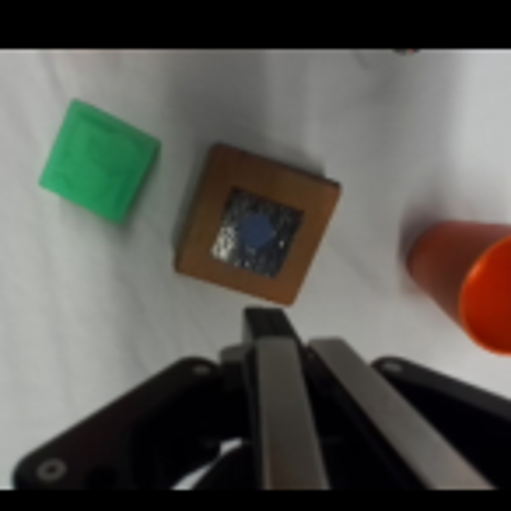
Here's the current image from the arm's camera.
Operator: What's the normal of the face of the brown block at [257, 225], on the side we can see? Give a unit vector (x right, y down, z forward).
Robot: [0.16, 0.28, -0.95]
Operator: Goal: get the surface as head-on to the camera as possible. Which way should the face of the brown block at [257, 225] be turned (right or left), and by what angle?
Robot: Turn it 10° left.
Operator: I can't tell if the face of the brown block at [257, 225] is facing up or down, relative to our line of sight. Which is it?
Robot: Down.
